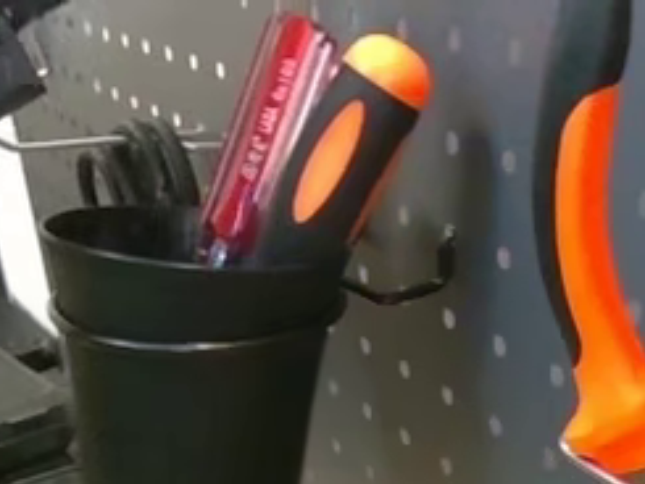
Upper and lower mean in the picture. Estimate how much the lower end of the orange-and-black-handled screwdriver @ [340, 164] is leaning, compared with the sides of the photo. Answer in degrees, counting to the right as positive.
-27
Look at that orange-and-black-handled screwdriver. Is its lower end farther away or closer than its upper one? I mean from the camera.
Farther away
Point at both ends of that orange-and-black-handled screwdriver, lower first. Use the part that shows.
[283, 277] and [401, 42]
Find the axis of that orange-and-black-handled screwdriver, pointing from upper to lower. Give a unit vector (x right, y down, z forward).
x=-0.47, y=0.86, z=0.20
